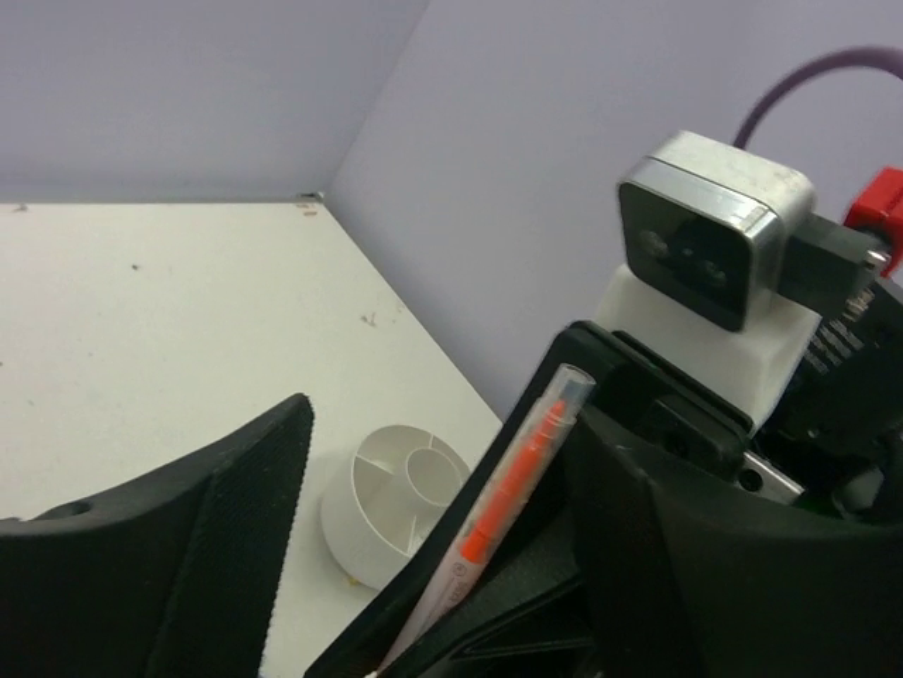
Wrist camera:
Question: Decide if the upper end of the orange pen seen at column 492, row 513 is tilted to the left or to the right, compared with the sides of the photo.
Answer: To the right.

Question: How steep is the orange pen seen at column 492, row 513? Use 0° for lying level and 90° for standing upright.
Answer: 53°.

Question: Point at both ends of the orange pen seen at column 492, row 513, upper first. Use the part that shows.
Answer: column 581, row 370 and column 390, row 676

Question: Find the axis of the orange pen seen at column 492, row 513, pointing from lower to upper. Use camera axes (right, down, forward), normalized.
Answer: x=0.54, y=-0.84, z=0.07

